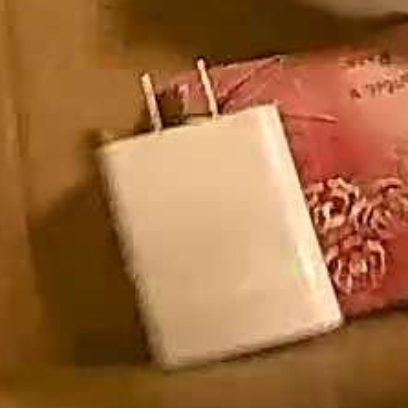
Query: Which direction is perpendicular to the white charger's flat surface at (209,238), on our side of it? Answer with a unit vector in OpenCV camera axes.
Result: [-0.16, 0.02, -0.99]
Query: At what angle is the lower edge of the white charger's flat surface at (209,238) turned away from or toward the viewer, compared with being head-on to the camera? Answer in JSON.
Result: {"direction": "away", "degrees": 3}
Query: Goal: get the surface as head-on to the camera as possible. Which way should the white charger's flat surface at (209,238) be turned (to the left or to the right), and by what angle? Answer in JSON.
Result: {"turn": "right", "degrees": 9}
